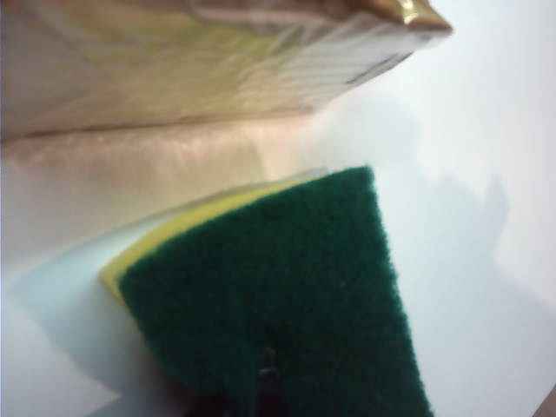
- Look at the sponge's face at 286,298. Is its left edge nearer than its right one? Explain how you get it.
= Normal (right, down, forward): [0.39, -0.08, -0.92]
Result: Yes.
